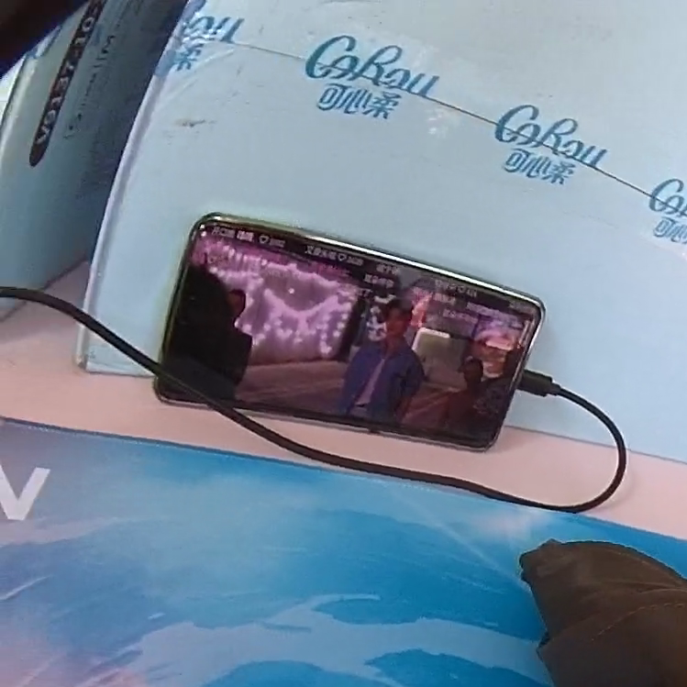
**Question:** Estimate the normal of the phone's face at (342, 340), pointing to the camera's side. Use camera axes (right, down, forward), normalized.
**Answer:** (0.13, 0.17, -0.98)

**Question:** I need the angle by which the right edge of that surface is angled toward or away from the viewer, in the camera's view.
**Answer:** Away from the viewer by 7 degrees.

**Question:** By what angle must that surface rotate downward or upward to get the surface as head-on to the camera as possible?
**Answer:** Turn it upward by 9 degrees.

